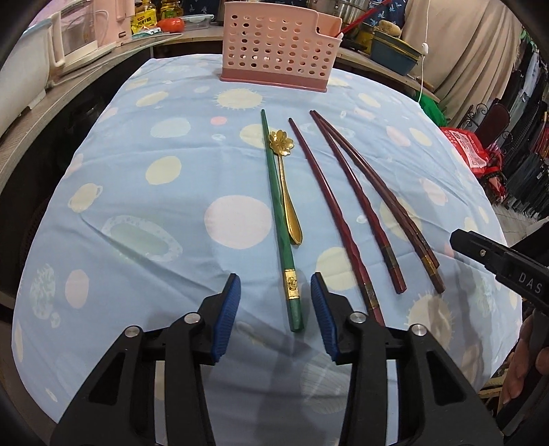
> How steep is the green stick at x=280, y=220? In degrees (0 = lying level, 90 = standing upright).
0 degrees
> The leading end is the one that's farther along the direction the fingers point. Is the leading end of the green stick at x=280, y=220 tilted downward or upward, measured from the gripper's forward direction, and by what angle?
upward by 44 degrees
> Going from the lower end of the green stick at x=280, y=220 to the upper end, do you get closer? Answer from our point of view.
no
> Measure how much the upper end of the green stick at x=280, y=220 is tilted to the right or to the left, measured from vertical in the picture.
to the left by 9 degrees
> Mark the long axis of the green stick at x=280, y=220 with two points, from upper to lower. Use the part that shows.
x=261, y=109 and x=297, y=331
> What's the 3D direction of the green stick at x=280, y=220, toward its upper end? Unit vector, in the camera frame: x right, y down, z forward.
(-0.12, -0.85, 0.51)
